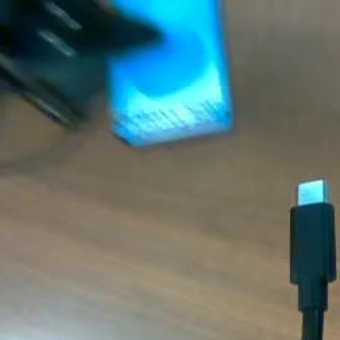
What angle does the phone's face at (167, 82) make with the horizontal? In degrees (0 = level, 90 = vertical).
10°
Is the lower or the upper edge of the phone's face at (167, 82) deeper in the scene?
The upper edge
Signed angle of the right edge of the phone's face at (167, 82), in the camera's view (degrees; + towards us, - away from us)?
24
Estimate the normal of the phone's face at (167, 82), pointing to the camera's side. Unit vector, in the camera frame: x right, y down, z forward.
(-0.37, -0.30, -0.88)
